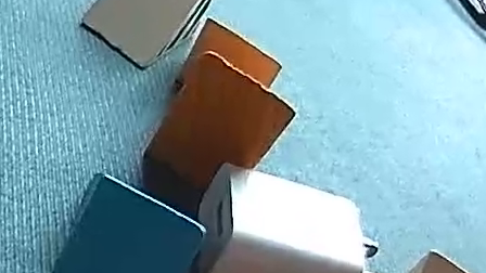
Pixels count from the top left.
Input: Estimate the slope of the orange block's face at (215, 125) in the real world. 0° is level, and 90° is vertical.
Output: 89 degrees
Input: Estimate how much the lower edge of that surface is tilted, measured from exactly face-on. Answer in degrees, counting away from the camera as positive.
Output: 30
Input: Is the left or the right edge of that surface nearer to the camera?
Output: right
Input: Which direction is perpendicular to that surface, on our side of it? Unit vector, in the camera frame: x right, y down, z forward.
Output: (-0.24, 0.49, -0.84)
